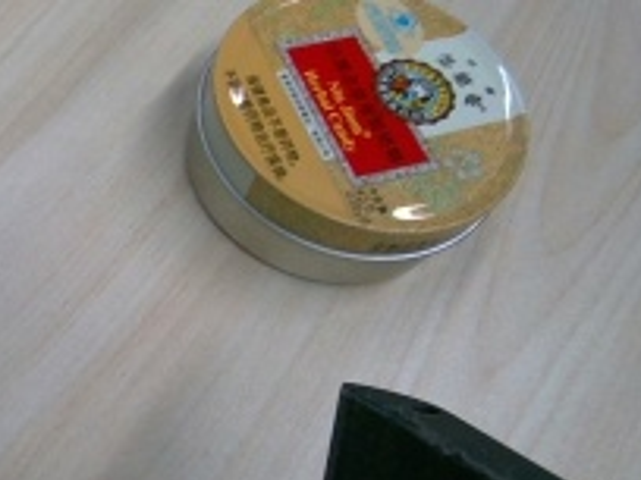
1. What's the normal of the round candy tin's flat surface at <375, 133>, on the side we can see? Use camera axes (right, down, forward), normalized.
[0.42, -0.50, -0.76]
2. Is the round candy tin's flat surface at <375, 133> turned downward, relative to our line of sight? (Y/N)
N
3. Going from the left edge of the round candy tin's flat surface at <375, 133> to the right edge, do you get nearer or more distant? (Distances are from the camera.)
more distant
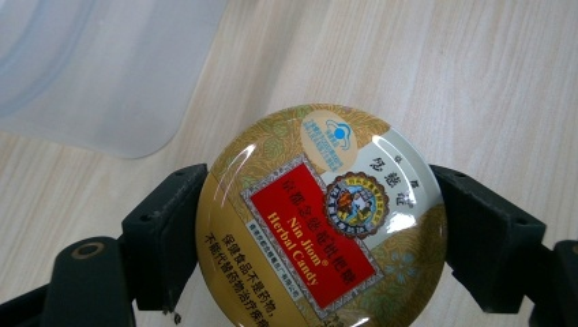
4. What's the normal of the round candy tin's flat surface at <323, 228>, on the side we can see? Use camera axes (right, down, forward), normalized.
[-0.01, -0.08, -1.00]
